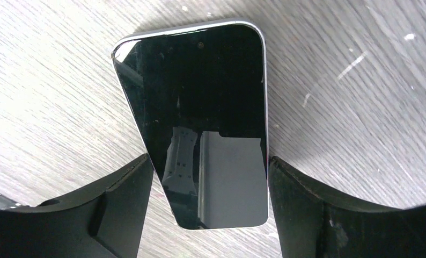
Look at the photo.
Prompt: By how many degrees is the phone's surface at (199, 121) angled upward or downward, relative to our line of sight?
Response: down by 31 degrees

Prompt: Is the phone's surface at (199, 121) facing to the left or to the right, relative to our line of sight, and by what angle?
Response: left by 6 degrees

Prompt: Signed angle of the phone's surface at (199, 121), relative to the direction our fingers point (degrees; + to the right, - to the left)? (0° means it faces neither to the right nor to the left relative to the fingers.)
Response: -2

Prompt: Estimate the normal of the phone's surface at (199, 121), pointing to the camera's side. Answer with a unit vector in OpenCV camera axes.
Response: x=-0.04, y=0.53, z=-0.85

